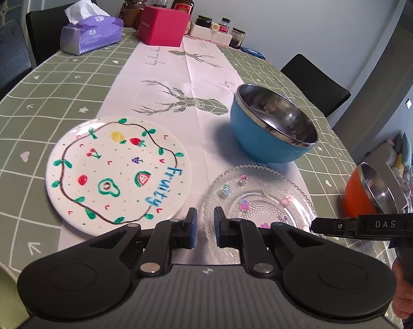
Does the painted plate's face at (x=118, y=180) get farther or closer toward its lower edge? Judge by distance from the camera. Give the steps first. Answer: Normal (right, down, forward): x=0.32, y=-0.65, z=-0.69
Result: closer
